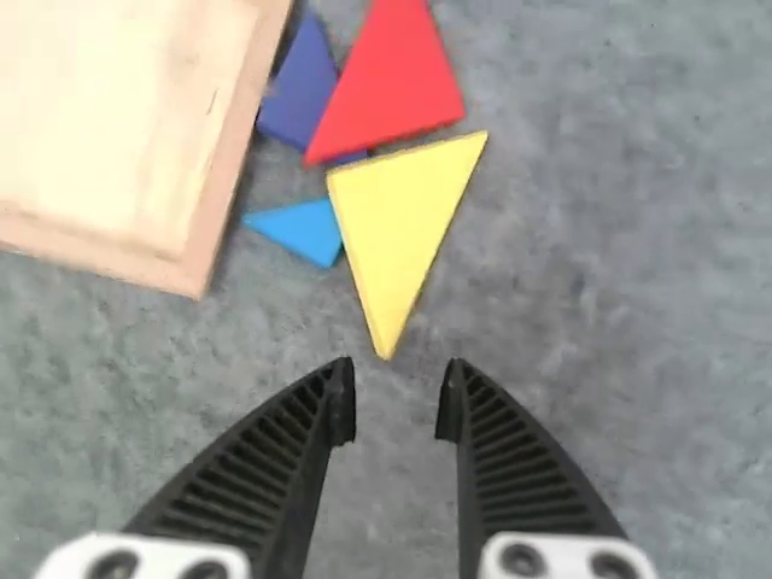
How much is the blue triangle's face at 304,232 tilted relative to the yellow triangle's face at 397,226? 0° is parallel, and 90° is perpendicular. 2 deg.
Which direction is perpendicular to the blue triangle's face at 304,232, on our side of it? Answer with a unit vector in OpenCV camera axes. (0.25, -0.01, -0.97)
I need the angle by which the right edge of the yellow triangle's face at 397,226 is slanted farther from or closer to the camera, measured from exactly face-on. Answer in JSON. {"direction": "farther", "degrees": 18}
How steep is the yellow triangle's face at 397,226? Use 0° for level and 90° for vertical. 5 deg.
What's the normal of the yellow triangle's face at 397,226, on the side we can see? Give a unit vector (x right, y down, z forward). (0.29, 0.00, -0.96)
